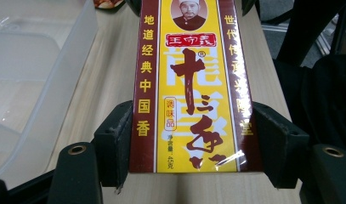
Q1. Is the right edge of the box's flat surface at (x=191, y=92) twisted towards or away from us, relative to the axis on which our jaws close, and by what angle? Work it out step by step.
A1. Normal (right, down, forward): x=0.00, y=-0.34, z=-0.94
Line between the fingertips: x=1.00, y=0.00, z=-0.01
Result: Away from us by 1°

